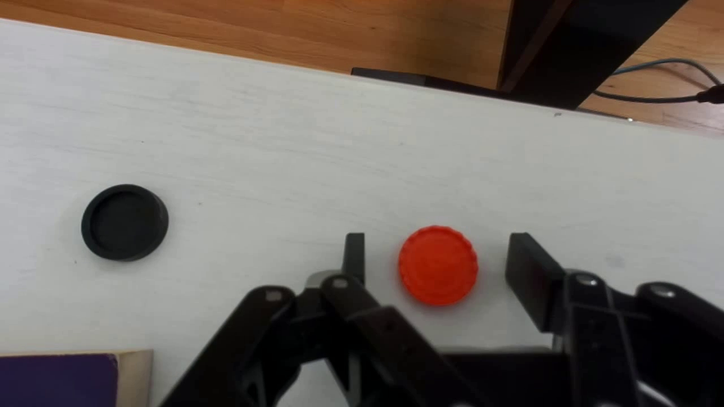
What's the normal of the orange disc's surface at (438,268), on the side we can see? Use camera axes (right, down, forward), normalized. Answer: [-0.01, -0.26, -0.96]
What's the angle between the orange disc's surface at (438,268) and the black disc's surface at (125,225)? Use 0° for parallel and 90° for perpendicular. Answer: 3°.
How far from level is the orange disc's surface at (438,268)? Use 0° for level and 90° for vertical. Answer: 1°.
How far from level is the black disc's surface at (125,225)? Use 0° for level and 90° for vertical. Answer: 2°.
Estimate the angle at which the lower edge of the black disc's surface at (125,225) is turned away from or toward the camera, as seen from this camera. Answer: 13° toward the camera.
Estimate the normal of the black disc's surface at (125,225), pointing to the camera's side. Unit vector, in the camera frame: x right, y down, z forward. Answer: [0.03, -0.25, -0.97]
